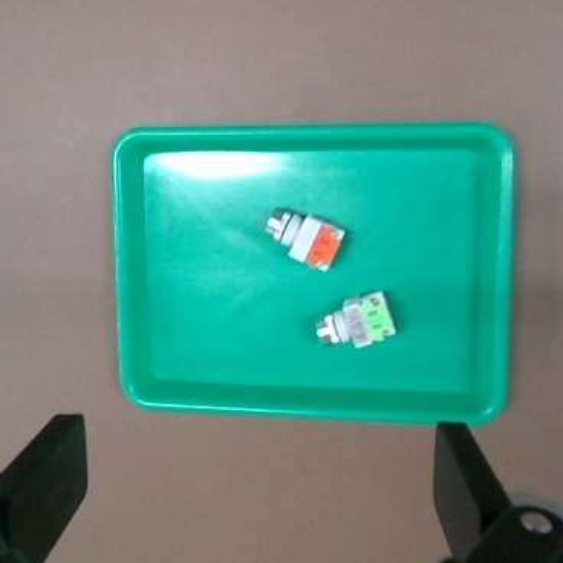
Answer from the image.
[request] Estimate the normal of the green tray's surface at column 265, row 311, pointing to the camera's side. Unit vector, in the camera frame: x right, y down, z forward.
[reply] [-0.15, 0.19, -0.97]
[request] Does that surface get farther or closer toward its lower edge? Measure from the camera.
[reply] Farther
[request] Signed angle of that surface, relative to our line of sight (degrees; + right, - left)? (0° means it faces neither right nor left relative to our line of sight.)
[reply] -10
